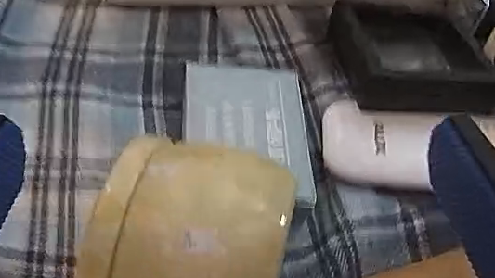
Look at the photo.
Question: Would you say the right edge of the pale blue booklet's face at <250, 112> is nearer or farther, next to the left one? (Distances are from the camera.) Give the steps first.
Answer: Normal (right, down, forward): [0.18, -0.60, -0.78]
Result: Farther

